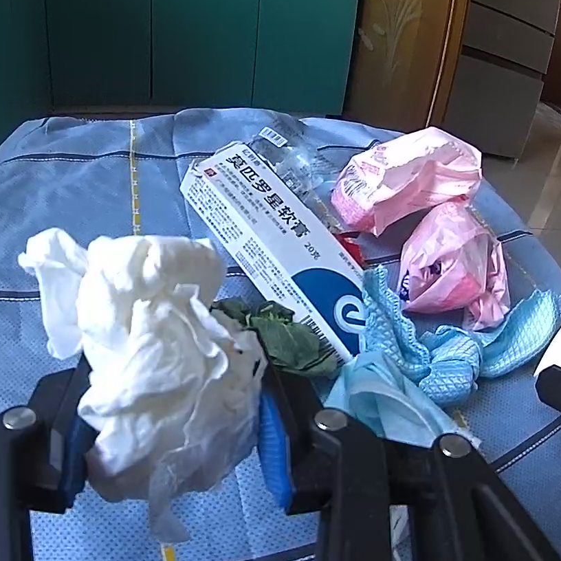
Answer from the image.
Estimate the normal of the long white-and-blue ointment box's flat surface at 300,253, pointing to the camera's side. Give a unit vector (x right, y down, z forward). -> (0.40, -0.37, -0.84)
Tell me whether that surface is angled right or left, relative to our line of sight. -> Right.
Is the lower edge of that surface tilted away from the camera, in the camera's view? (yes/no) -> No.
